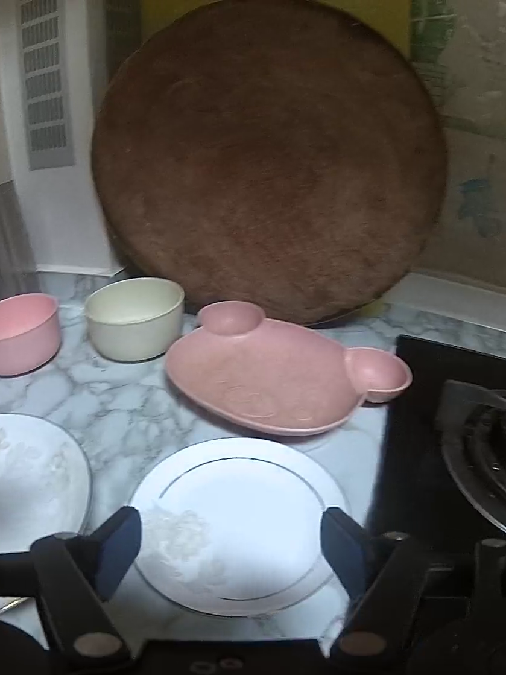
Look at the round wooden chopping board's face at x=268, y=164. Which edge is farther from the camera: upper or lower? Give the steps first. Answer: Normal (right, down, forward): [-0.21, 0.54, -0.81]
Result: the lower edge
